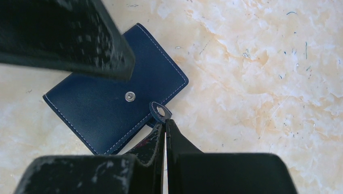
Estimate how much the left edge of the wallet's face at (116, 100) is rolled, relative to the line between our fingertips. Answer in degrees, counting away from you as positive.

-10

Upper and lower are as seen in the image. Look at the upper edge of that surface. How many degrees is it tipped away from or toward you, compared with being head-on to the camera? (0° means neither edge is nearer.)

6 degrees away from me

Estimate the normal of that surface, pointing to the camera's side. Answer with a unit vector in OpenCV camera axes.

x=0.18, y=-0.12, z=-0.98

